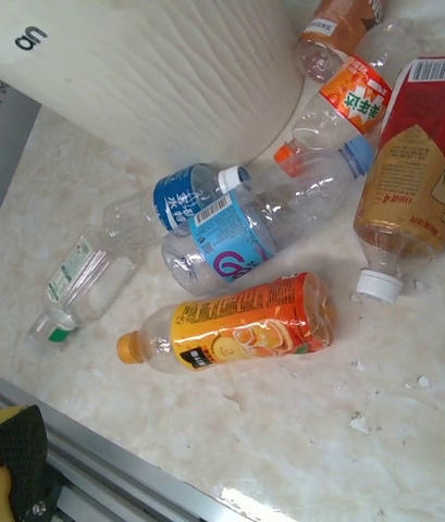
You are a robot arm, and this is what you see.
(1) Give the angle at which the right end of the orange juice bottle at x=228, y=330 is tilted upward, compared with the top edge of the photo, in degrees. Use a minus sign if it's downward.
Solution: 12
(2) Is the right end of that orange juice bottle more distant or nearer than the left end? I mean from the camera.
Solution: Nearer
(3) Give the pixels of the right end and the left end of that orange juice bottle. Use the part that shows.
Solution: x=334, y=308 and x=118, y=354
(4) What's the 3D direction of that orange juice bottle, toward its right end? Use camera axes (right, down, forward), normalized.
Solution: (0.83, -0.25, -0.50)
